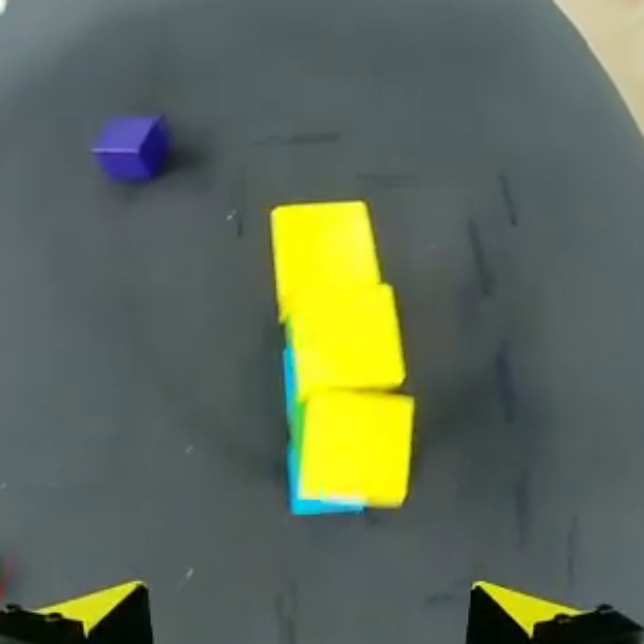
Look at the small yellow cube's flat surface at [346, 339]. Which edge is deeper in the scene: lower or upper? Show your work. Normal (right, down, forward): x=0.07, y=-0.31, z=-0.95
Result: upper
